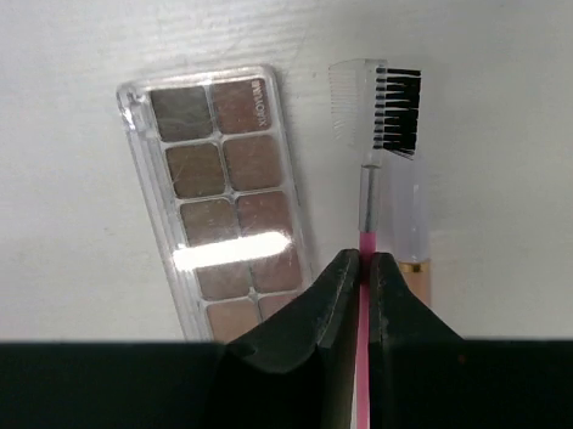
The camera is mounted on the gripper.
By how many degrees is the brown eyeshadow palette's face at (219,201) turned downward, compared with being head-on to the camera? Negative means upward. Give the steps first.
Normal (right, down, forward): x=-0.14, y=0.33, z=-0.93
Result: 18
